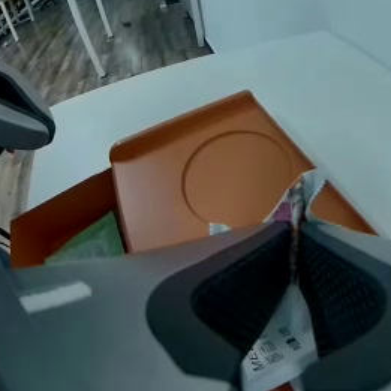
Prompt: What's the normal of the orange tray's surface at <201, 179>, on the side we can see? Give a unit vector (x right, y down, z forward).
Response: x=-0.28, y=-0.41, z=-0.87

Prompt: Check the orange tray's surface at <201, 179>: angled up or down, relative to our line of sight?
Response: up

